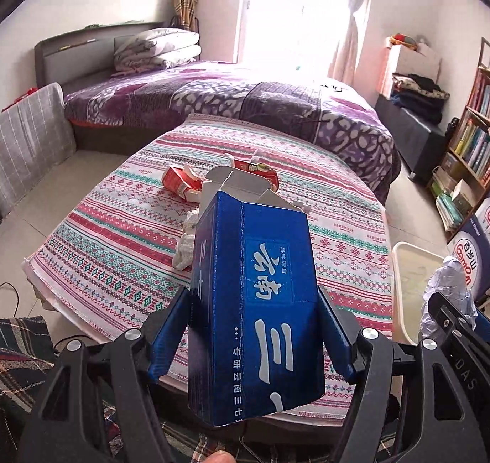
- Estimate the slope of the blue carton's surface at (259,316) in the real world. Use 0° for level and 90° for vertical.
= 20°
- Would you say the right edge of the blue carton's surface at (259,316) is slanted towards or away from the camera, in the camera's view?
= away from the camera
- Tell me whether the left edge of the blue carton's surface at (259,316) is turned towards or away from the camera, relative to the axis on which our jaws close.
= towards the camera
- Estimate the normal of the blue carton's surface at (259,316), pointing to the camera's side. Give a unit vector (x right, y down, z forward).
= [0.34, -0.43, -0.84]
